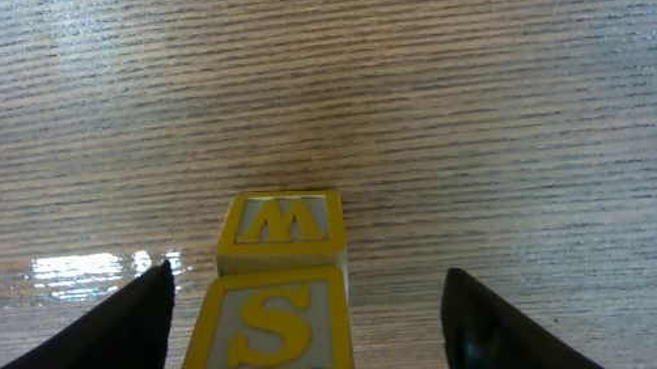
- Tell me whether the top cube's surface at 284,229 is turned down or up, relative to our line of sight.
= Up
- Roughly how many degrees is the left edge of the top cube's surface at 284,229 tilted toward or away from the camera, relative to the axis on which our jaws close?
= Away by 2°
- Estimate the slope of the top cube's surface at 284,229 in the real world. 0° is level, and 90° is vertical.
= 87°
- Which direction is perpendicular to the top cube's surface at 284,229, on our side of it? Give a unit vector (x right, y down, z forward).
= x=-0.01, y=-0.87, z=-0.49
